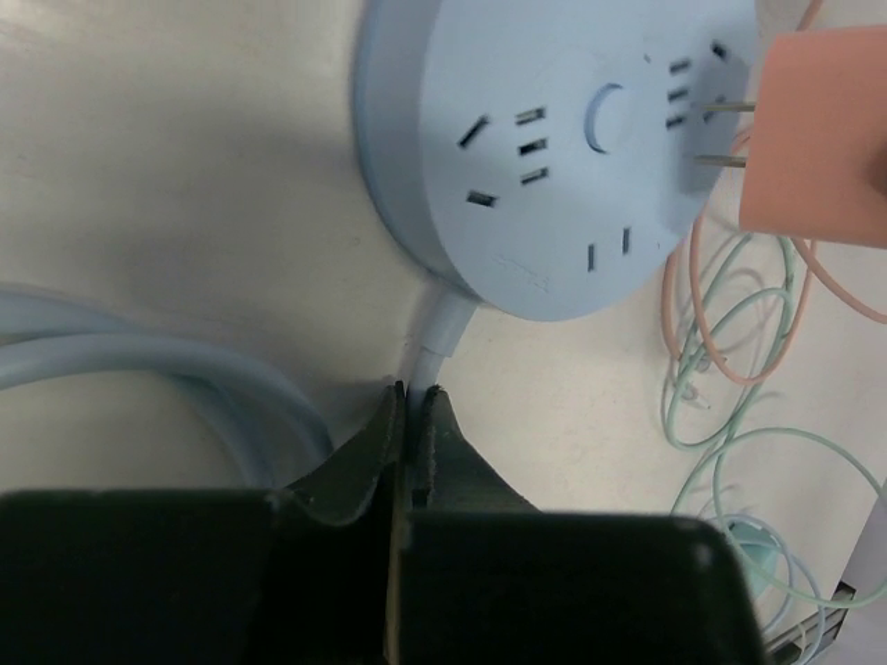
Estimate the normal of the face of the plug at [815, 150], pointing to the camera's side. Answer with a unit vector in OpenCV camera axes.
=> x=-0.70, y=0.29, z=-0.65
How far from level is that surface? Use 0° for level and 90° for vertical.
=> 80°
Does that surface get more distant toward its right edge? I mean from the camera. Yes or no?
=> No
